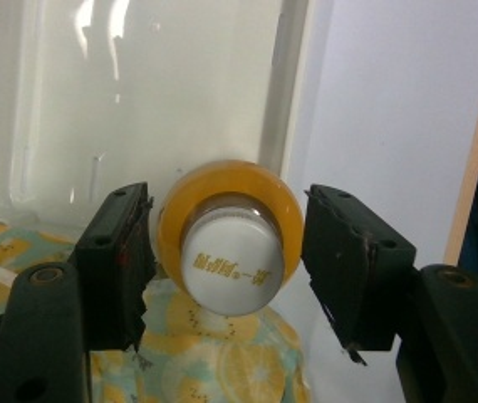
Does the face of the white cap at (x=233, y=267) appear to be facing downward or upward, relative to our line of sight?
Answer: down
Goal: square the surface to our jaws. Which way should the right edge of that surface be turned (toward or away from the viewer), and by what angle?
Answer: turn it 6 degrees away from the viewer
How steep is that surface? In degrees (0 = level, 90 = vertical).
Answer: 2 degrees
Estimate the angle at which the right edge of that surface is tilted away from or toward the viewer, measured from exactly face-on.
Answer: 0 degrees
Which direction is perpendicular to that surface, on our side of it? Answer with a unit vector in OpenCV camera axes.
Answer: x=0.02, y=0.16, z=-0.99
